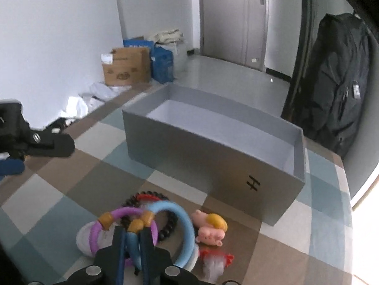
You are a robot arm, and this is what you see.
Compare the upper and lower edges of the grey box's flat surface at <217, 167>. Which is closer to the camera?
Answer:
Upper.
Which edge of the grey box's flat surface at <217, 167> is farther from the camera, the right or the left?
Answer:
Left.
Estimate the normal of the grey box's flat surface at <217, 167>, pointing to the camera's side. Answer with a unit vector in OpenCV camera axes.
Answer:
[-0.43, 0.50, -0.75]
